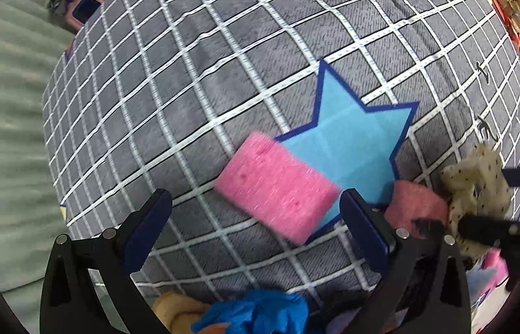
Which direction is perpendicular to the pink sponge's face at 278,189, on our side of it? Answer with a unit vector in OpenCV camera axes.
(-0.17, 0.09, -0.98)
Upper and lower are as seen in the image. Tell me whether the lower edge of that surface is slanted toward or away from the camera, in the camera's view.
Away
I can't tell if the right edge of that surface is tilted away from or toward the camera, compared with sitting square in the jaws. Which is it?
Toward
